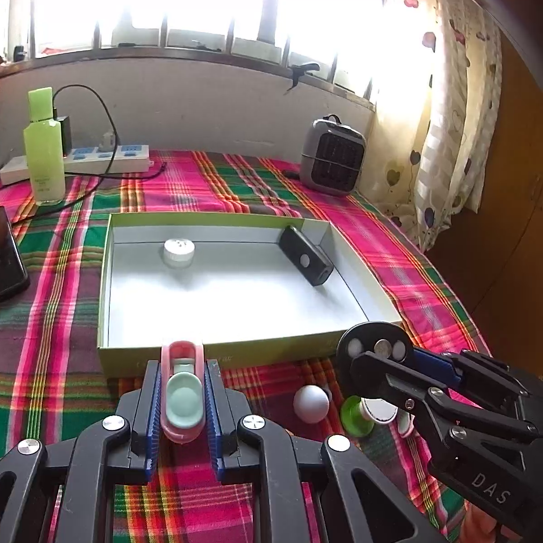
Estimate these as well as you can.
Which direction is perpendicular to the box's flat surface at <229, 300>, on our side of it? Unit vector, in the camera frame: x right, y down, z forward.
[0.31, -0.73, -0.61]
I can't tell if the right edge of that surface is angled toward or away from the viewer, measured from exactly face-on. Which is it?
Away.
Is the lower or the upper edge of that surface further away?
The upper edge.
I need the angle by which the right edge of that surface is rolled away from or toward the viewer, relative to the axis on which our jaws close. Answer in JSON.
{"direction": "away", "degrees": 4}
